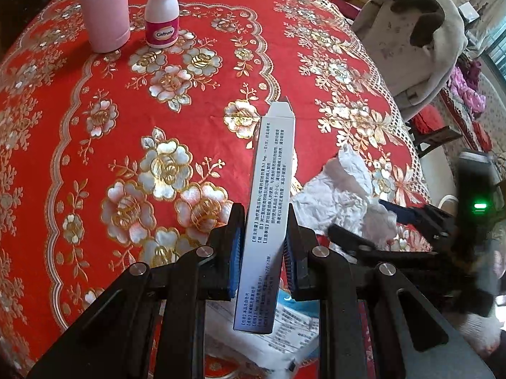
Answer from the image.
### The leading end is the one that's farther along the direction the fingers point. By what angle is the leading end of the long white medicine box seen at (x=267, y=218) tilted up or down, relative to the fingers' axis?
57 degrees up

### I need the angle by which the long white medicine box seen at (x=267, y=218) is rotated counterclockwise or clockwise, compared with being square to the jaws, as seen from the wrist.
8 degrees clockwise

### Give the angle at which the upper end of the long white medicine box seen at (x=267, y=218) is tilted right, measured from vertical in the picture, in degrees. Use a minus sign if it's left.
7

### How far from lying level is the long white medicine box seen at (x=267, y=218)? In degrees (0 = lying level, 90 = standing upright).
9 degrees

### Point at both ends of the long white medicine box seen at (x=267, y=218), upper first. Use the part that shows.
(x=279, y=101) and (x=252, y=333)

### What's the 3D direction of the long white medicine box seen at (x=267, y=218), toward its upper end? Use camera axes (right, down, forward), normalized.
x=0.12, y=-0.98, z=0.17

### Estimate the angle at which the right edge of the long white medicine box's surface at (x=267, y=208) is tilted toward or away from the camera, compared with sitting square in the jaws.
1 degree toward

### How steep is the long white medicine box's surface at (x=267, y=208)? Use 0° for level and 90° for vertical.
18 degrees

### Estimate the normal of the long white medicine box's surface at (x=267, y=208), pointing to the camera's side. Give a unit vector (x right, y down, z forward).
x=-0.05, y=-0.18, z=-0.98

